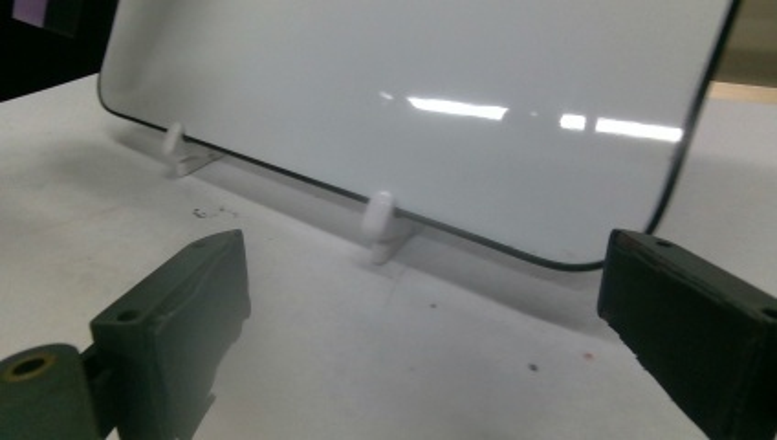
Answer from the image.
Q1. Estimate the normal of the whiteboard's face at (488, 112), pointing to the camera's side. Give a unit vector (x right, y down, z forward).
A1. x=-0.46, y=-0.07, z=-0.89

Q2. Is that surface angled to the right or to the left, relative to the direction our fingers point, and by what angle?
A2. left by 29 degrees

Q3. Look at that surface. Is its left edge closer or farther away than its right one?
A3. farther away

